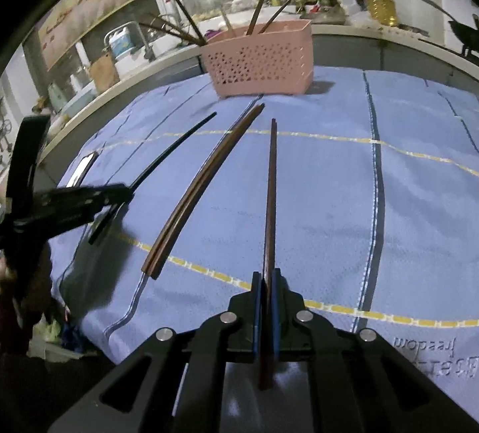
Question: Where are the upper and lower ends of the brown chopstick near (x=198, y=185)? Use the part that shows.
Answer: (x=261, y=102) and (x=147, y=275)

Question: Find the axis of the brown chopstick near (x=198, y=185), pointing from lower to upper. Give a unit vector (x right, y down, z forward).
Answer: (0.41, -0.82, 0.40)

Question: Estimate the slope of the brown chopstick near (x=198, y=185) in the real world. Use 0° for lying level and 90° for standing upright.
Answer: 0°

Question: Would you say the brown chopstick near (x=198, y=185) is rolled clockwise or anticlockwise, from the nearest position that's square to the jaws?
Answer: Clockwise

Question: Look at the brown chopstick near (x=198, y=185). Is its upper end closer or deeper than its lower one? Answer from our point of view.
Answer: Deeper

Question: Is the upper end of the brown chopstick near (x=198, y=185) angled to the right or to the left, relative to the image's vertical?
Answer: Right

